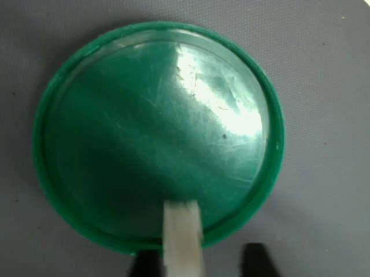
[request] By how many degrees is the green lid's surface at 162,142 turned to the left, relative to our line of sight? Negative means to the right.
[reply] -4
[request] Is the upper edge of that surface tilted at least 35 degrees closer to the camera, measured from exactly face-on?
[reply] No.
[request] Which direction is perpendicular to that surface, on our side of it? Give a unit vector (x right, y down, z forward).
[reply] [0.12, 0.30, -0.94]
